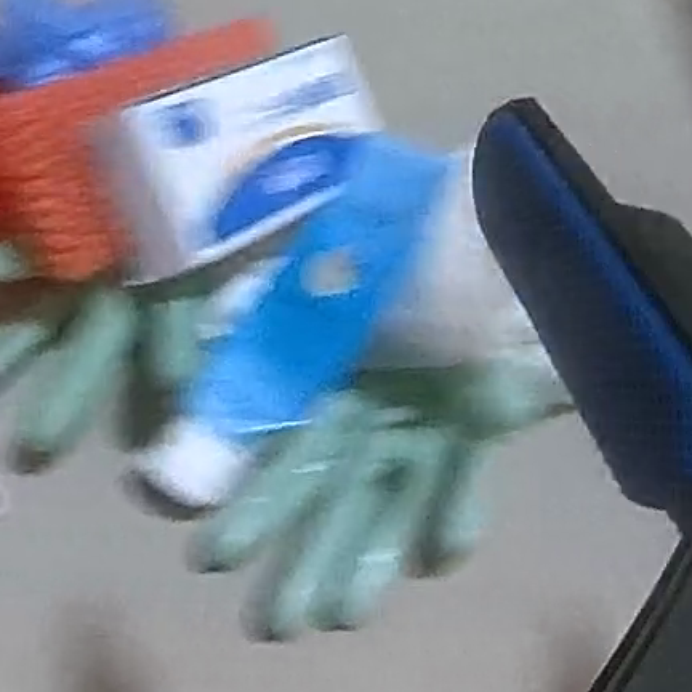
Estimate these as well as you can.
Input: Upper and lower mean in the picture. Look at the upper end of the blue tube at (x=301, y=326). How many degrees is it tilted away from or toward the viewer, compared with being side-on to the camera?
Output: 2 degrees toward
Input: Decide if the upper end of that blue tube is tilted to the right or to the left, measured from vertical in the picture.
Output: Right
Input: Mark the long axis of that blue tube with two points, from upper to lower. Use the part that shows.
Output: (x=420, y=144) and (x=169, y=497)
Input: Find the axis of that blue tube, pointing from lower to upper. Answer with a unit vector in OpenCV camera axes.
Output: (0.55, -0.84, -0.03)
